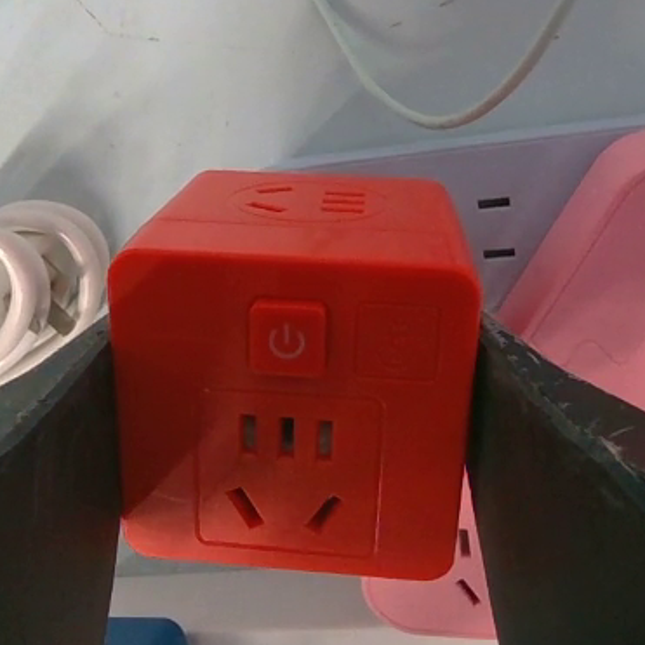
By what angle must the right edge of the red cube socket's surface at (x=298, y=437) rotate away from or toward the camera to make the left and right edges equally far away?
Turn it away from the camera by 7°
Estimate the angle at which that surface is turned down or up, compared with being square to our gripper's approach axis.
Up by 40°
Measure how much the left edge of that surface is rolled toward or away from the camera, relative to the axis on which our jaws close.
Away from the camera by 6°
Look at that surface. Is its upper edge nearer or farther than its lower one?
Nearer
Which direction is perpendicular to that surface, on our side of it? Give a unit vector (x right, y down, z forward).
(-0.08, 0.30, -0.95)
